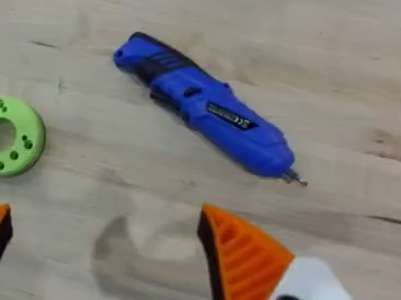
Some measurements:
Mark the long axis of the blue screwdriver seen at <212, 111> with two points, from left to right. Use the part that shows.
<123, 41> and <307, 184>

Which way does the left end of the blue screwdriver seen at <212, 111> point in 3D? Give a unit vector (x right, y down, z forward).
(-0.76, -0.64, 0.10)

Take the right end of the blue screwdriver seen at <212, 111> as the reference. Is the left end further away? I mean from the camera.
yes

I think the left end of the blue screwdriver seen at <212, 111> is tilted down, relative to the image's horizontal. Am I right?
no

